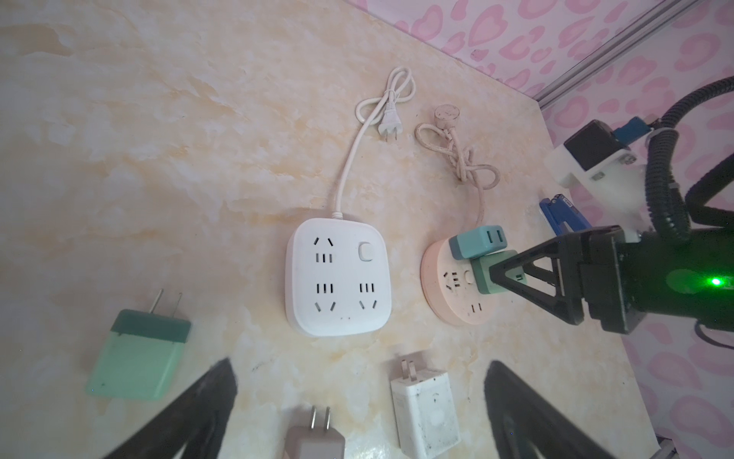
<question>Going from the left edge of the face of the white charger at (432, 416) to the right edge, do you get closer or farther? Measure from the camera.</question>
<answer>farther</answer>
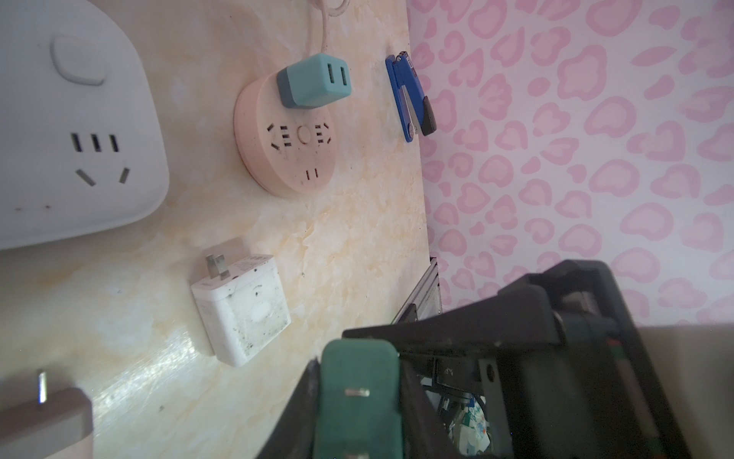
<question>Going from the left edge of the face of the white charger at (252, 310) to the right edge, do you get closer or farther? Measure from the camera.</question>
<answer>farther</answer>
